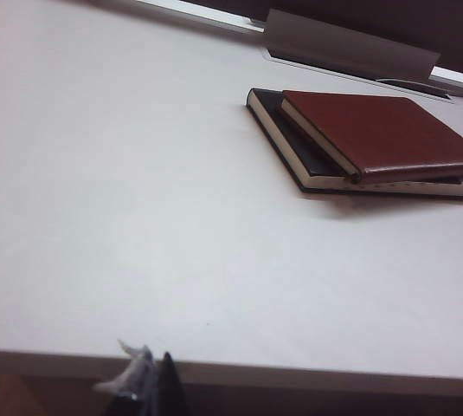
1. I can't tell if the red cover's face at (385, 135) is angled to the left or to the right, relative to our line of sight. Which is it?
To the right.
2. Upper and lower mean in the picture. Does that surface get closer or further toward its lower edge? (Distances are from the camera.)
Closer.
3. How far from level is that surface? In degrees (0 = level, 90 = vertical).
1 deg.
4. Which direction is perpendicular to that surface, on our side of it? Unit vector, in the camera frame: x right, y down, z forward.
(0.30, -0.73, -0.61)
